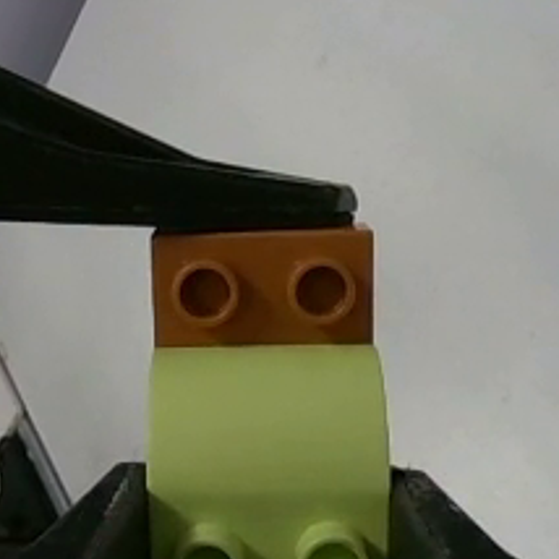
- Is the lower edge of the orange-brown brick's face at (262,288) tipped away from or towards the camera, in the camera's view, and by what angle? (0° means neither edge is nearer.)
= Away by 4 degrees
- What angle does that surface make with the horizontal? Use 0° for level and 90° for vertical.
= 48 degrees
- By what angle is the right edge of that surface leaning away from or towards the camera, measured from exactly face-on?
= Towards by 2 degrees
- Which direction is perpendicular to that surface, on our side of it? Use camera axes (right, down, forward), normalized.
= (-0.02, 0.07, -1.00)
